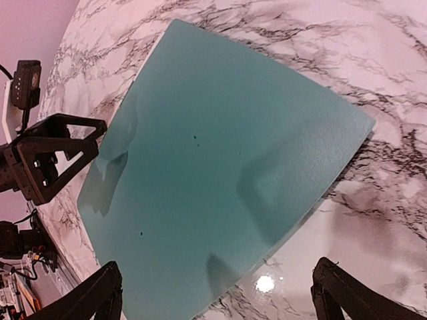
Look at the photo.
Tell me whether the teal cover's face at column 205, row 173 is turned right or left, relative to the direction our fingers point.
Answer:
left
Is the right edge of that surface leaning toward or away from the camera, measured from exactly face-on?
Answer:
toward the camera
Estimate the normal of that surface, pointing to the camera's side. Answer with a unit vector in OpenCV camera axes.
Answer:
(-0.54, -0.09, -0.84)
